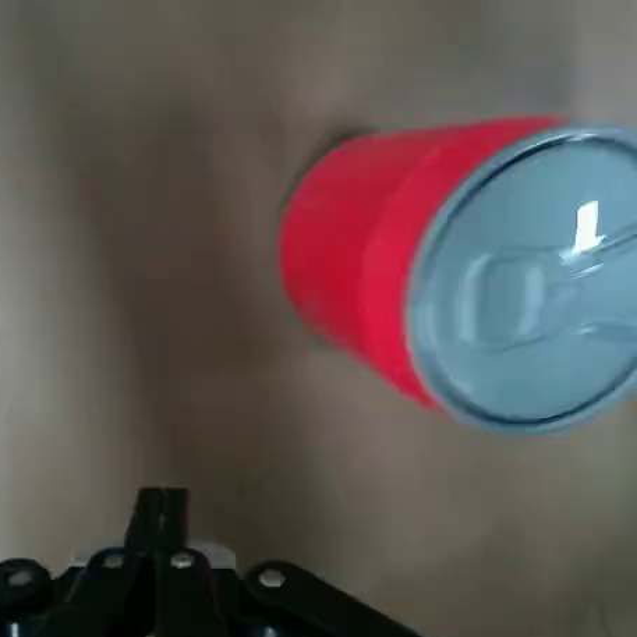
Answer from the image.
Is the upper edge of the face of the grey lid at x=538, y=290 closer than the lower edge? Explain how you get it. Normal (right, down, forward): (0.32, 0.32, -0.89)
Result: yes
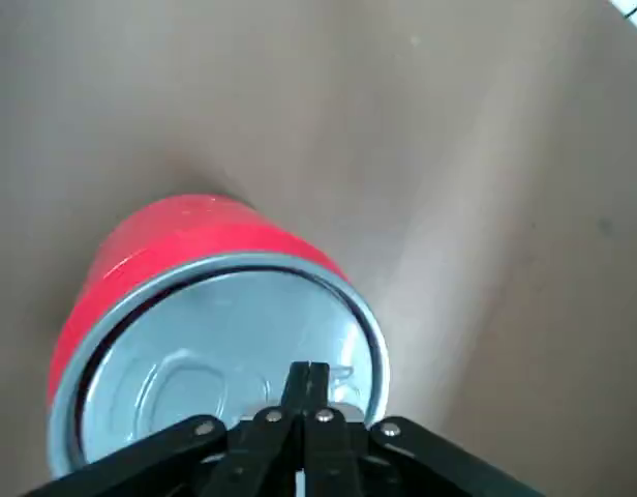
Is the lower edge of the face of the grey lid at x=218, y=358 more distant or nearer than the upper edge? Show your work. Normal (right, down, forward): (0.34, 0.17, -0.93)
Result: more distant
